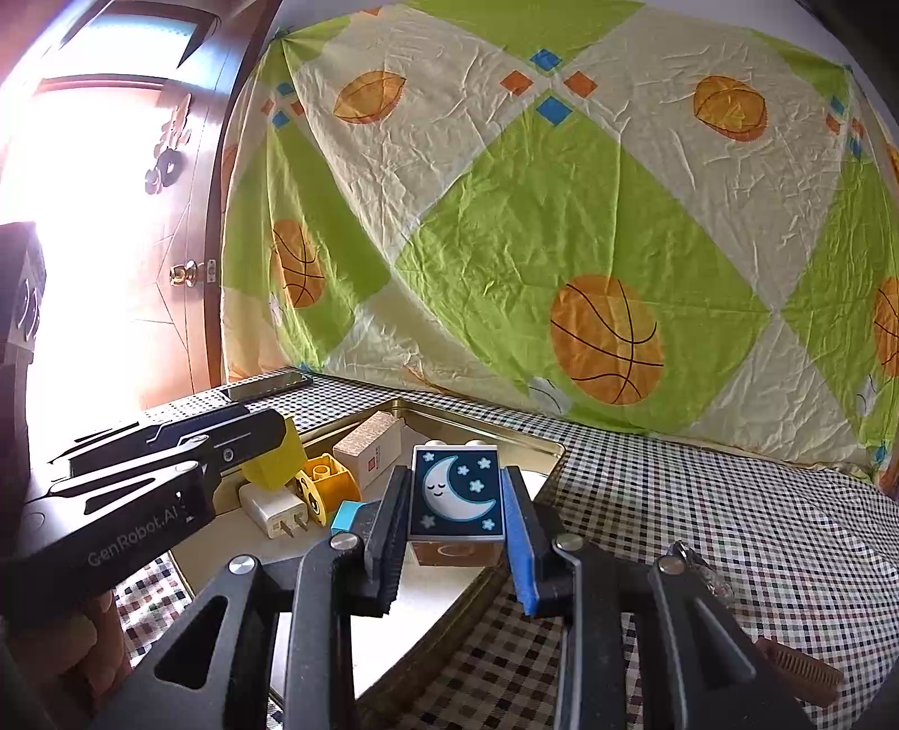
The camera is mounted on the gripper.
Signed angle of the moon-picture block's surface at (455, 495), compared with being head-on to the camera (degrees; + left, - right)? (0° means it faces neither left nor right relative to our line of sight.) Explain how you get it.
Normal (right, down, forward): x=-0.02, y=-0.76, z=-0.65
Result: 1
